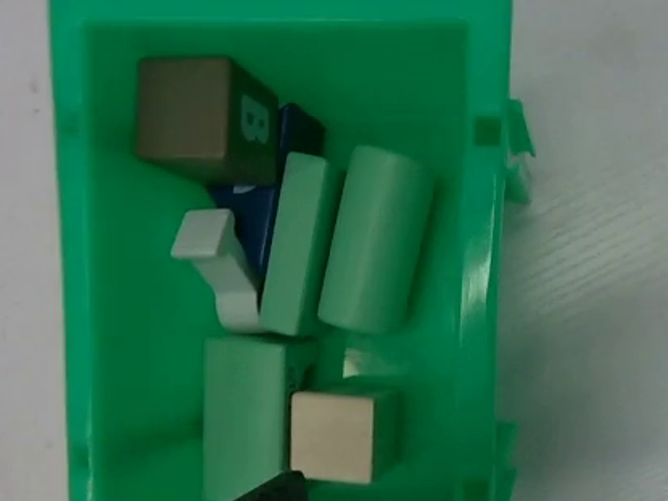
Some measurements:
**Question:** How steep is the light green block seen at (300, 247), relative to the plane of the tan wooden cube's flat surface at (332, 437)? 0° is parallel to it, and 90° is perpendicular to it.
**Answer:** 1°

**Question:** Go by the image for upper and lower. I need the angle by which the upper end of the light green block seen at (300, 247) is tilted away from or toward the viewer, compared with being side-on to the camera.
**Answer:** 3° away from the viewer

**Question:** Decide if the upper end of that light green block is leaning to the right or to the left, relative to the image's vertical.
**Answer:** To the right

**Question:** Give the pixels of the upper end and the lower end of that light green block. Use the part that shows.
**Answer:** (318, 157) and (283, 334)

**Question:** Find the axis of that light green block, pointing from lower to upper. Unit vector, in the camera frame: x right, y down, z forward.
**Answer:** [0.22, -0.97, 0.05]

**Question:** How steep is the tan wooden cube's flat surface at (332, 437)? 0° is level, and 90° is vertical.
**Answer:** 3°

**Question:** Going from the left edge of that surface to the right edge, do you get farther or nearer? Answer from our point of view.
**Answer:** Nearer

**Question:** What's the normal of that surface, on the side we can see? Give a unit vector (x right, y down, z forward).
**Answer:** [-0.33, -0.10, -0.94]

